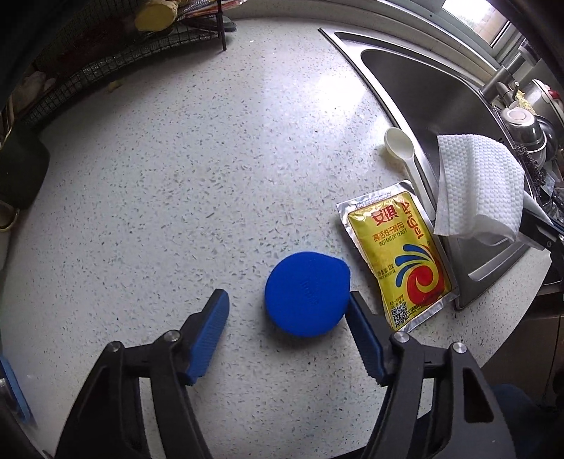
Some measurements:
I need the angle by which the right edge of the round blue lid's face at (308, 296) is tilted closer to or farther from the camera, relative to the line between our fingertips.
1 deg farther.
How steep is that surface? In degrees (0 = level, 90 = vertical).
4 deg.
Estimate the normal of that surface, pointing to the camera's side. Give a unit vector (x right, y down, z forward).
(0.01, -0.25, -0.97)
